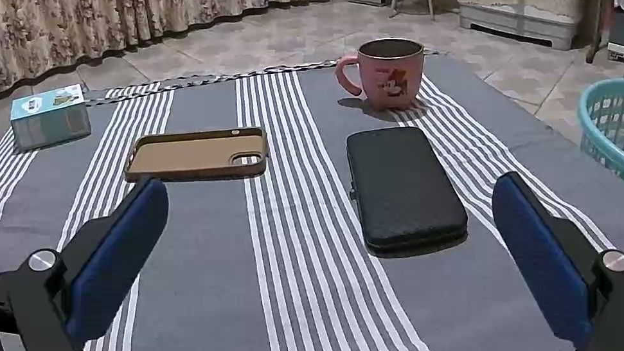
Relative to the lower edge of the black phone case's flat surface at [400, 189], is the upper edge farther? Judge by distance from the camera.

yes

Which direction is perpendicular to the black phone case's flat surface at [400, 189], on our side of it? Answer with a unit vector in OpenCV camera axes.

(-0.08, -0.80, -0.60)

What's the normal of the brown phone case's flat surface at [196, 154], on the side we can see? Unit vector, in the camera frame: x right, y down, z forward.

(-0.07, -0.79, -0.61)

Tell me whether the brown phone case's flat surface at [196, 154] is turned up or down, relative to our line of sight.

up

